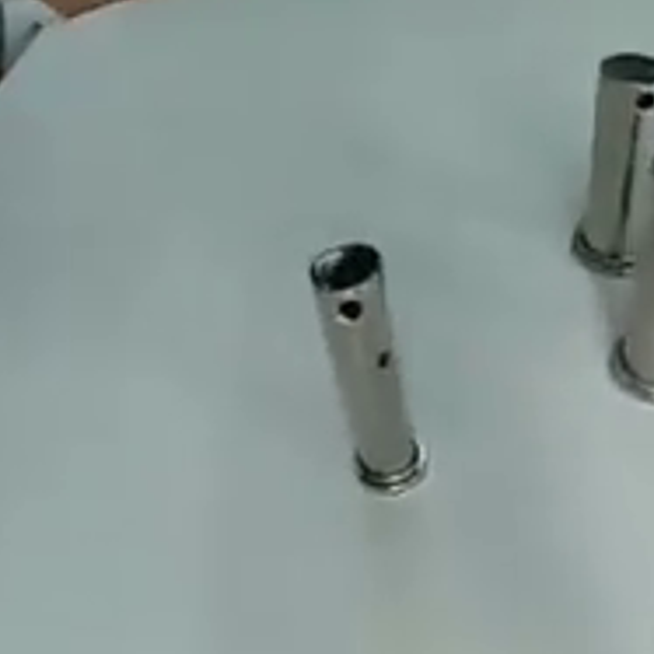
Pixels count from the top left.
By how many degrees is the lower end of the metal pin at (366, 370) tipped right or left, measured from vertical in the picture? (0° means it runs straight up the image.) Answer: 12° right
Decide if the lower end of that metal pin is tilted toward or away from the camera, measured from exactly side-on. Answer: away from the camera
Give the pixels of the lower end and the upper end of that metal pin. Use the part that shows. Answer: (394, 493) and (342, 246)
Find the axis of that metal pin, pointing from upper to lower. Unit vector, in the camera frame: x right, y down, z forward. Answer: (0.18, 0.70, 0.69)
